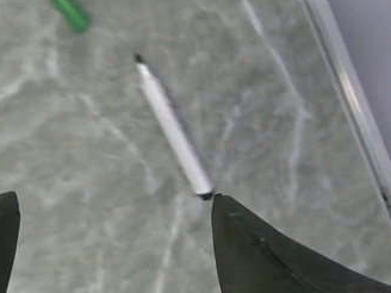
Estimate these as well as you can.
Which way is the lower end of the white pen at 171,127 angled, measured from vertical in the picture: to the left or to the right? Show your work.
Ends: lower 208,199; upper 135,55
Result: right
